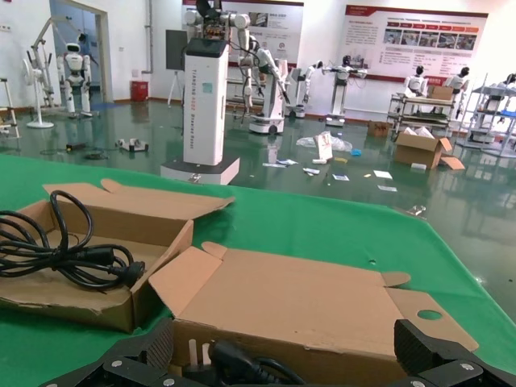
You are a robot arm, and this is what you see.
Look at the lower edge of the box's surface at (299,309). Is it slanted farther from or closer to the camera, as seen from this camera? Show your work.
Normal (right, down, forward): [0.12, -0.98, -0.16]
Result: Closer.
